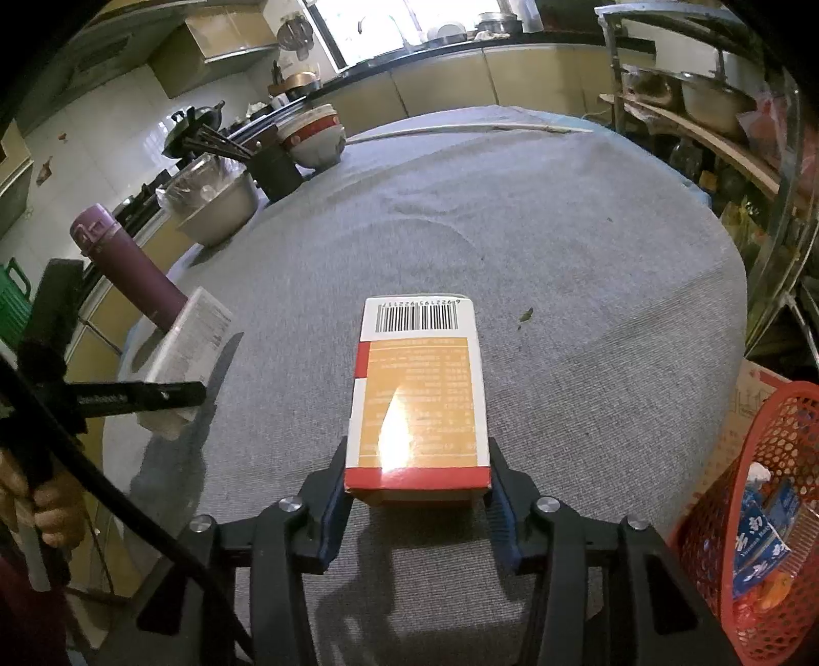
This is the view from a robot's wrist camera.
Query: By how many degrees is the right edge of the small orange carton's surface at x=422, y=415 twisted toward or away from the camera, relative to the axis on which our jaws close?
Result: Toward by 4°
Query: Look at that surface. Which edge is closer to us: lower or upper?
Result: Lower
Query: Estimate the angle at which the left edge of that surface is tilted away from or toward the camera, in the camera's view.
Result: Away by 3°
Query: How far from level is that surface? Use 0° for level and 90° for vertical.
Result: 15°
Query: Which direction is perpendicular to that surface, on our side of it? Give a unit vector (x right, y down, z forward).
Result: x=-0.09, y=-0.60, z=-0.79
